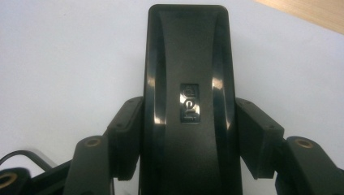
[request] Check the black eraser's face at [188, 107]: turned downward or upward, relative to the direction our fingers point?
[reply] Up.
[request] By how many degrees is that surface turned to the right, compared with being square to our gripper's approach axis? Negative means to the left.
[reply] -2
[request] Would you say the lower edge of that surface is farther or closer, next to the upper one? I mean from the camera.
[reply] Closer.
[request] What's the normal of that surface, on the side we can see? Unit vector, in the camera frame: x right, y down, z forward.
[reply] x=-0.02, y=-0.24, z=-0.97
